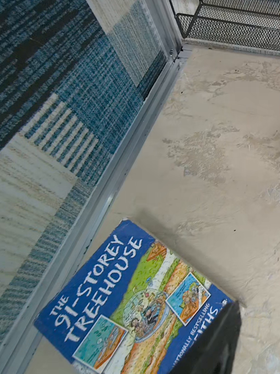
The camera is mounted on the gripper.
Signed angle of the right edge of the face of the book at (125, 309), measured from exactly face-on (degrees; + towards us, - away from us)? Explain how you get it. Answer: Normal (right, down, forward): (-0.47, -0.39, -0.79)
Result: 30
